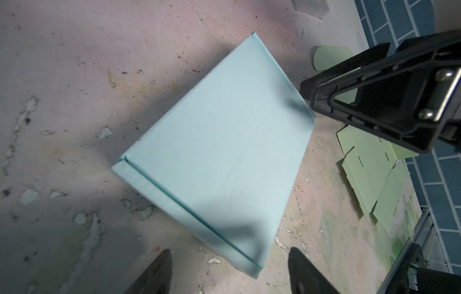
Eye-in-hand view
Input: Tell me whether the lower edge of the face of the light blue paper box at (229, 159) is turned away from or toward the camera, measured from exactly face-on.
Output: toward the camera
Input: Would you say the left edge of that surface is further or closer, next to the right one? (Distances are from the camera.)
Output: closer
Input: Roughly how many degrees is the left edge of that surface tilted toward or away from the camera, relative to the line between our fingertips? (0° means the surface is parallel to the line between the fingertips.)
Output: 30 degrees toward the camera
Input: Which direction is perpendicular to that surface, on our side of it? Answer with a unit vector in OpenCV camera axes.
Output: [0.52, -0.28, -0.81]
